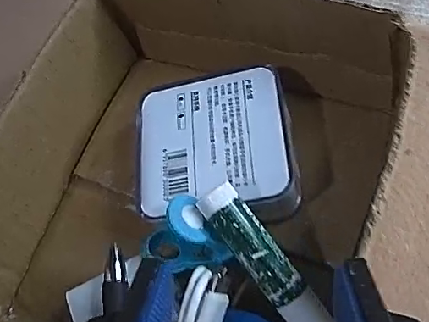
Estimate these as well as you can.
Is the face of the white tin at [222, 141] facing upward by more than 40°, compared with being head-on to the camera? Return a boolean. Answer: false
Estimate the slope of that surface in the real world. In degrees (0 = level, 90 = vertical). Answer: 1°
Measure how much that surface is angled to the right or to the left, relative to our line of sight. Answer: 19° left
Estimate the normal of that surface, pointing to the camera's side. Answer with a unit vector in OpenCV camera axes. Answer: [-0.30, -0.44, -0.85]
